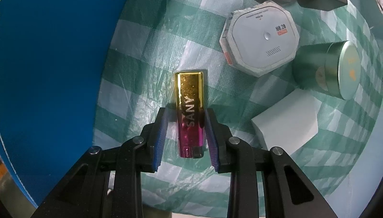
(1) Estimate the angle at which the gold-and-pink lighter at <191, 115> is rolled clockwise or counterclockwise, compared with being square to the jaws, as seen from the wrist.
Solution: 2° CCW
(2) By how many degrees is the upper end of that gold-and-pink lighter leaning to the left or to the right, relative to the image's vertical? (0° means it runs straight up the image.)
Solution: 1° left
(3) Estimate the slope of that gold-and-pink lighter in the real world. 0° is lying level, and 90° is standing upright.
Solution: 1°
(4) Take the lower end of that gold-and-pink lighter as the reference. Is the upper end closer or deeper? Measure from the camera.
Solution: closer
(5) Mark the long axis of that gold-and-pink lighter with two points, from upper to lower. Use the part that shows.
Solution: <190, 71> and <191, 158>
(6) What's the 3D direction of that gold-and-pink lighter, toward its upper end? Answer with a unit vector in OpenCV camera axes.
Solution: (-0.02, -0.94, -0.33)
